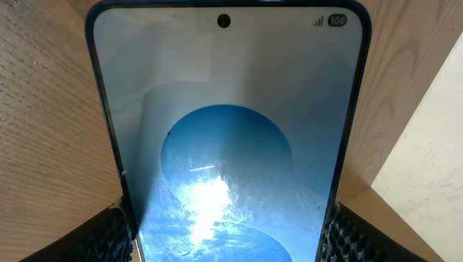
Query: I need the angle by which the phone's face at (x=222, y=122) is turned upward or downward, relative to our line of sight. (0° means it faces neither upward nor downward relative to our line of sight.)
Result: Down by 22°.
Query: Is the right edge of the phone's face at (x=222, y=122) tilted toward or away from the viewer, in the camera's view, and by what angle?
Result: Toward by 5°.
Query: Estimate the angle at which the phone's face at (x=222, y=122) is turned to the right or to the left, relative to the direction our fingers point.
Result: Left by 2°.
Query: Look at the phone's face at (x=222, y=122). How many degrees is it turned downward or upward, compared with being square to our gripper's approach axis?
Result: Up by 2°.
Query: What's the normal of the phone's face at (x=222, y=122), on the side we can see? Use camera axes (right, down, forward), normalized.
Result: [-0.04, 0.40, -0.92]
